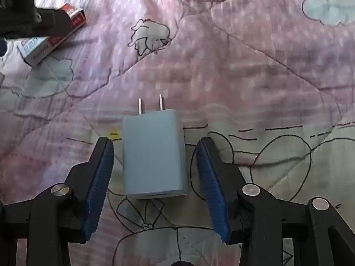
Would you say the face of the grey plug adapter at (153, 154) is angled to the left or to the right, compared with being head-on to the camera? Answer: To the left.
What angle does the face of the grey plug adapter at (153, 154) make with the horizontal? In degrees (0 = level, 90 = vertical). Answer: 7°.
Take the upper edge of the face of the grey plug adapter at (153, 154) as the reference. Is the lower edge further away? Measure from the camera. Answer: No.
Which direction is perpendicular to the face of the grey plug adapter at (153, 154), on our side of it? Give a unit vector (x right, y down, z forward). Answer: [-0.16, -0.26, -0.95]
